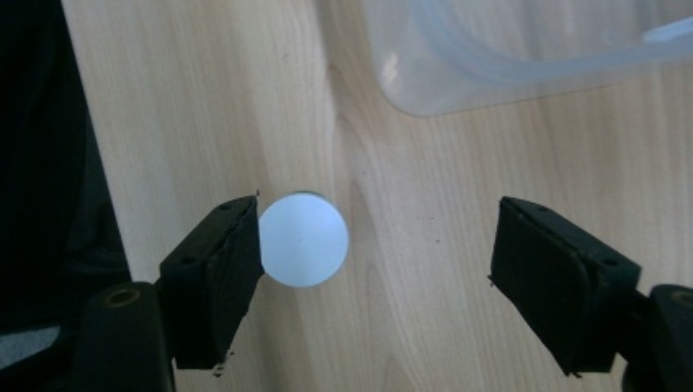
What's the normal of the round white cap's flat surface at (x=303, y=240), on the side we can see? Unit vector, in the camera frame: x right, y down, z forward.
(0.01, 0.00, -1.00)
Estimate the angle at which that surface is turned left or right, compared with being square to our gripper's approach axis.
0°.
